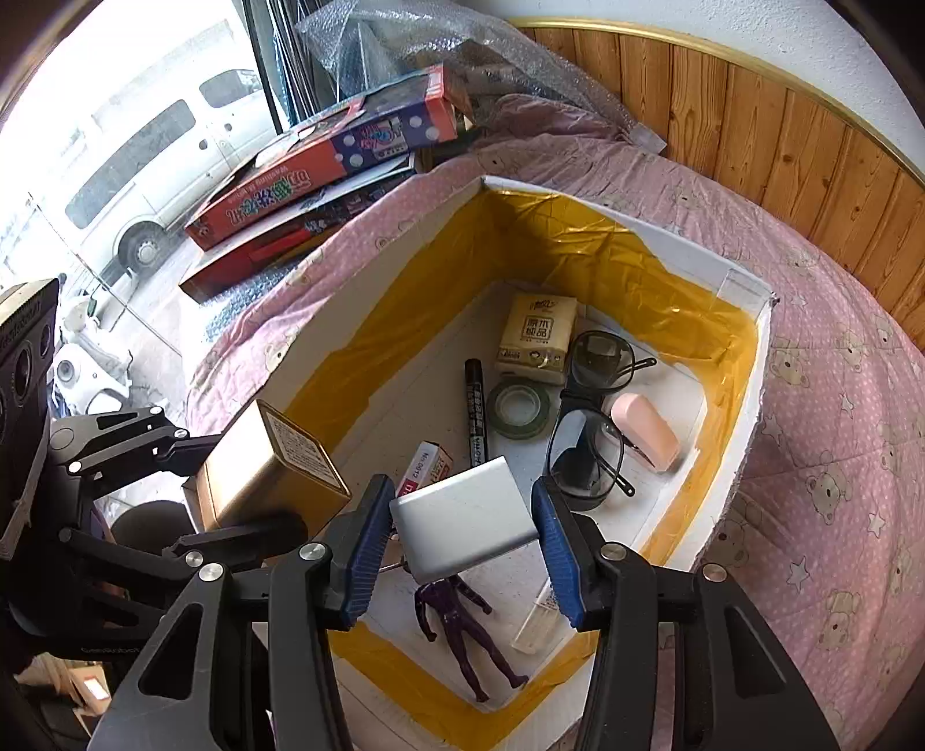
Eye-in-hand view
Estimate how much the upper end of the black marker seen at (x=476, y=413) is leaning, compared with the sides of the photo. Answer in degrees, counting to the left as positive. 4
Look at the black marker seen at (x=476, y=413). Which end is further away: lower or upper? the upper end
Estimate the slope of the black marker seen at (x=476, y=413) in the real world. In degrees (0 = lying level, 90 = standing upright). 2°
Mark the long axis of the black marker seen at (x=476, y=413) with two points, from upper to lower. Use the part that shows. (x=472, y=359) and (x=480, y=467)
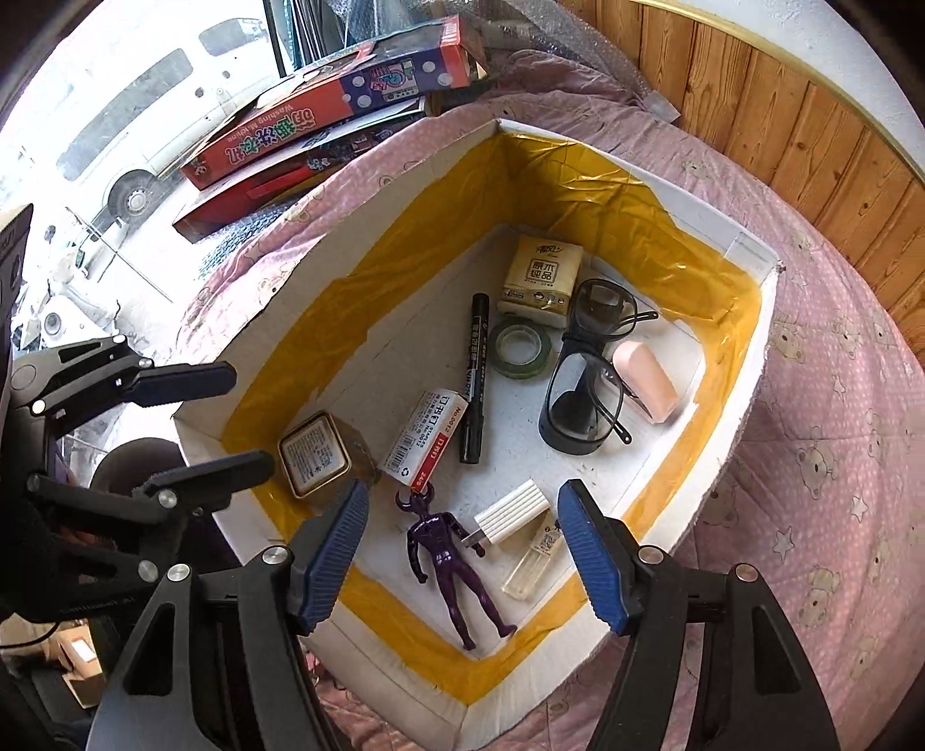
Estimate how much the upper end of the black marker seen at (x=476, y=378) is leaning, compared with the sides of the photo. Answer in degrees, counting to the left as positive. -4
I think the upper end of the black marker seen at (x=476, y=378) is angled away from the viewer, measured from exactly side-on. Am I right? yes
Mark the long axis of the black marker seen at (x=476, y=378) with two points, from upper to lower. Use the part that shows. (x=483, y=293) and (x=469, y=464)
